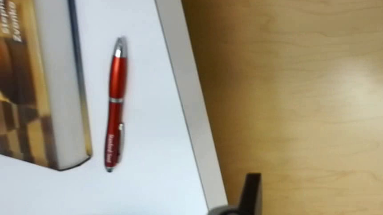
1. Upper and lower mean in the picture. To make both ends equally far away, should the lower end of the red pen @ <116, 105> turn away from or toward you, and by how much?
Turn it toward me by 24°.
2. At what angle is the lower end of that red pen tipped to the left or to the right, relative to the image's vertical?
To the left by 4°.
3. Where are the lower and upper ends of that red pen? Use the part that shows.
<111, 172> and <120, 36>
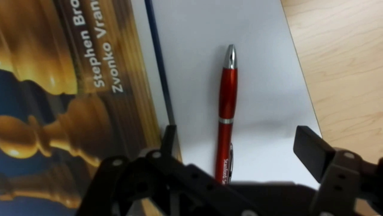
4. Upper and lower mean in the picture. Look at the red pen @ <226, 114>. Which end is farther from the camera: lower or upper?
The lower end.
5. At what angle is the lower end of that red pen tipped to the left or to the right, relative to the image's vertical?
To the left by 3°.
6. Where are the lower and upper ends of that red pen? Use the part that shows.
<222, 184> and <230, 44>
